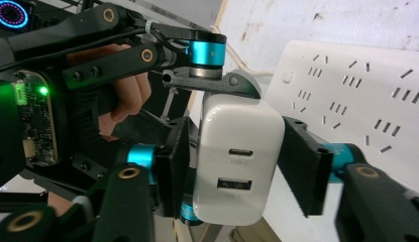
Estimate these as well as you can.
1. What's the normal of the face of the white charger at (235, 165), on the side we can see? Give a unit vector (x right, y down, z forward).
(-0.01, 0.33, -0.95)
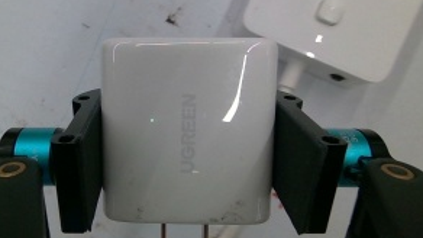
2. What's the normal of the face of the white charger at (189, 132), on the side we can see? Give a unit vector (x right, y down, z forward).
(0.11, 0.12, -0.99)
